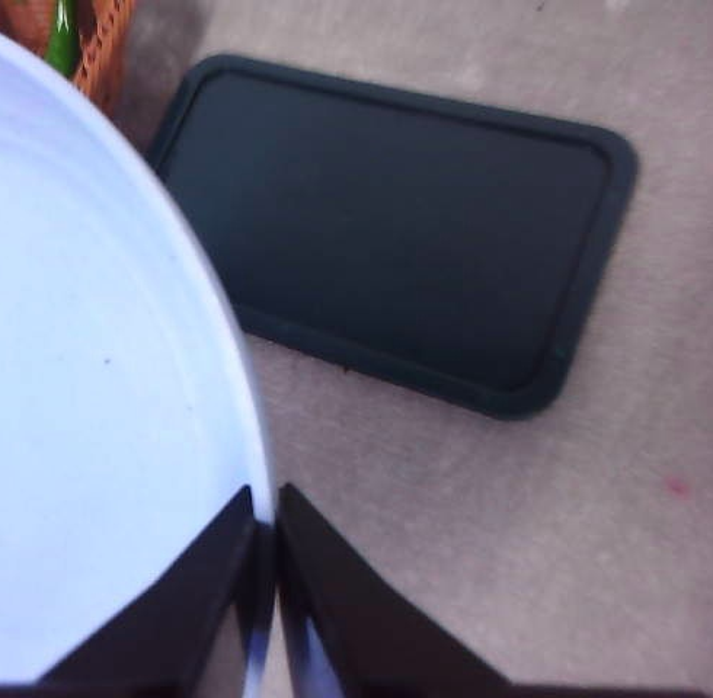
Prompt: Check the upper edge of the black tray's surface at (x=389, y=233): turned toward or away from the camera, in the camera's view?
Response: Away

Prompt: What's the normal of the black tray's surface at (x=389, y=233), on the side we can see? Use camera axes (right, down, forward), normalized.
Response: [-0.12, -0.30, -0.95]

